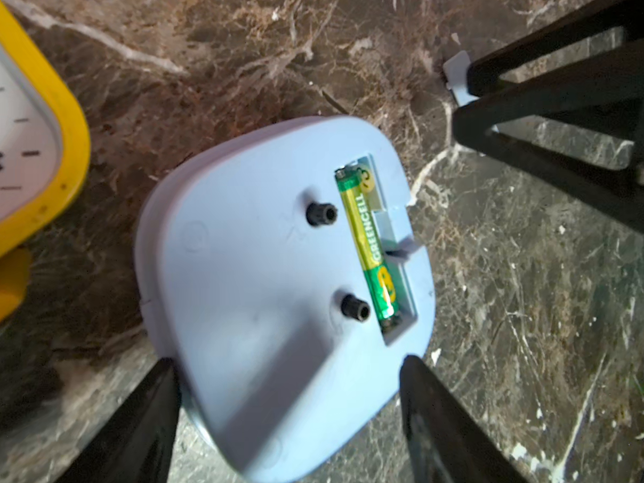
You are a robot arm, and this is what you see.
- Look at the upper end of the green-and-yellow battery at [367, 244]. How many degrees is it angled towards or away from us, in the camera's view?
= Towards us by 21 deg.
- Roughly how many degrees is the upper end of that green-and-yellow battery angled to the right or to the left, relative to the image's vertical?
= To the left by 17 deg.
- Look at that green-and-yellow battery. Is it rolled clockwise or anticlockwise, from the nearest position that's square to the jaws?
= Anticlockwise.
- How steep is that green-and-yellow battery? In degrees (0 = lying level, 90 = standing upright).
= 1 deg.
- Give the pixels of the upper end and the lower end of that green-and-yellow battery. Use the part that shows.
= [344, 167] and [394, 328]
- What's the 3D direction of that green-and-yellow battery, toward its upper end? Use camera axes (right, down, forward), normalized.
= x=-0.31, y=-0.90, z=-0.31
